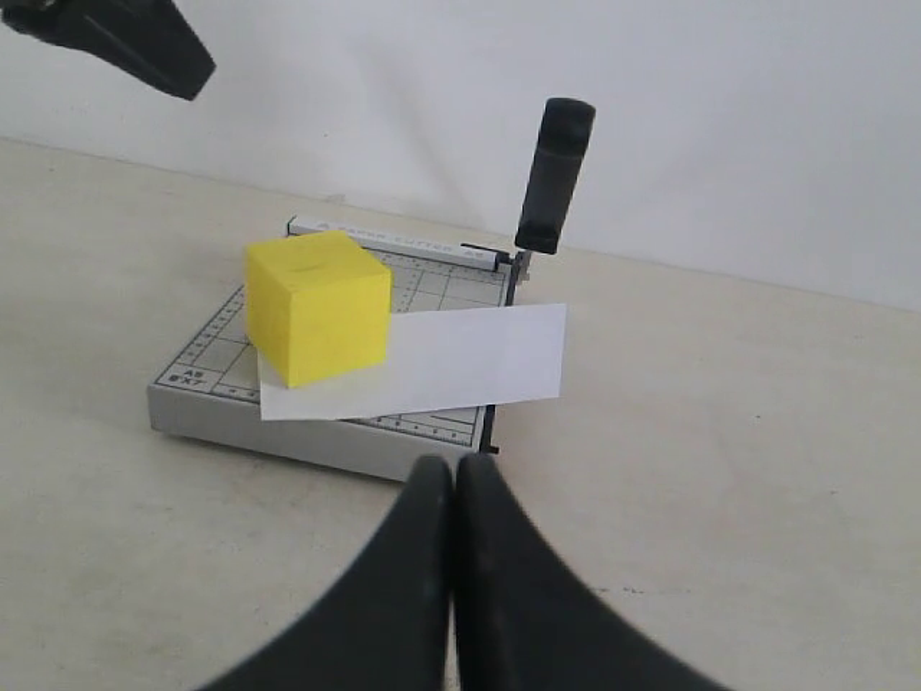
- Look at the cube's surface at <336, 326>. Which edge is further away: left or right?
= Right.
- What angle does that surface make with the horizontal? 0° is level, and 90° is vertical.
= 89°.
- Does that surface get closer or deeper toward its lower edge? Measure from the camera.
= Deeper.
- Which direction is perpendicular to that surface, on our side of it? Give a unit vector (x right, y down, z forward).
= x=0.59, y=0.52, z=-0.62
